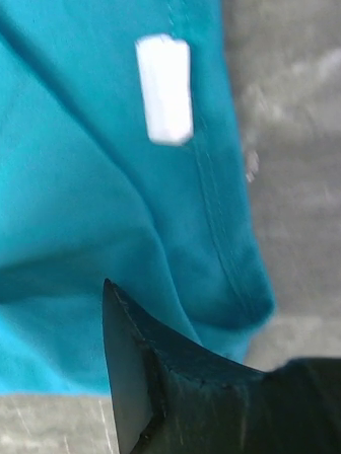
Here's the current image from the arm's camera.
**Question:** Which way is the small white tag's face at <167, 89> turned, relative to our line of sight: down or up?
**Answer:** down

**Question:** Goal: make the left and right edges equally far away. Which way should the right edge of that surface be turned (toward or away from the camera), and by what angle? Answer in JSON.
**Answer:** {"turn": "toward", "degrees": 2}

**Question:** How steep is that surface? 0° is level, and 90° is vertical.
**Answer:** 2 degrees

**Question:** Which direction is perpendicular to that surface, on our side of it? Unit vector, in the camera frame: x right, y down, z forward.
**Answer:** [0.03, 0.45, -0.89]

